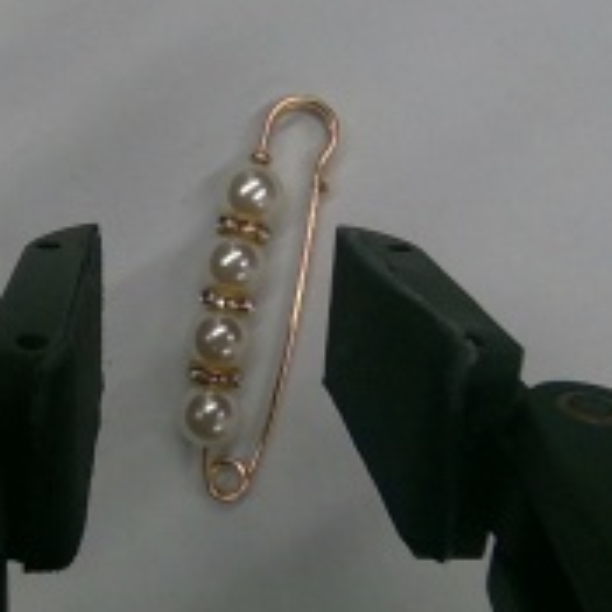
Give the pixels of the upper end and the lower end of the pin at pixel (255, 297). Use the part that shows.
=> (302, 94) and (207, 498)
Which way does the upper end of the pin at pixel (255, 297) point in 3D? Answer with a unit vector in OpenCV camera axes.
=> (0.22, -0.97, 0.10)
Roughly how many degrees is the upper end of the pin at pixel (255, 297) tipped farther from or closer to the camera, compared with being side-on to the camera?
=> 6° farther from the camera
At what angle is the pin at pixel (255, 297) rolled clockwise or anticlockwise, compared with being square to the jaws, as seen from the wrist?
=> 15° clockwise
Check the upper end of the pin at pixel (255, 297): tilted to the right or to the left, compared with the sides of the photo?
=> To the right
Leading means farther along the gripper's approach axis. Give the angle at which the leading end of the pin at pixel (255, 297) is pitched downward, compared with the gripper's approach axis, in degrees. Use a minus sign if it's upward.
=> -68
